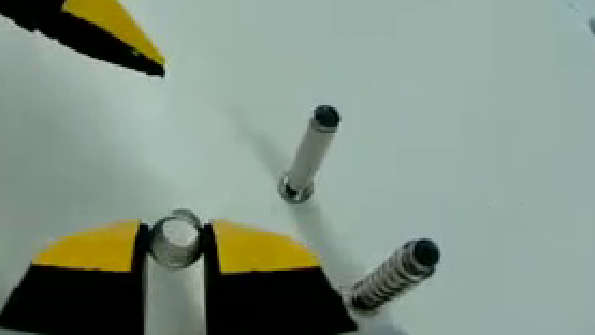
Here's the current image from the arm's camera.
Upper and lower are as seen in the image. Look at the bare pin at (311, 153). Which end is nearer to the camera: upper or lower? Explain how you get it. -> Ends: upper (330, 105); lower (290, 201)
Axis, lower to upper (right, down, forward): x=0.20, y=-0.51, z=-0.83
Result: Upper.
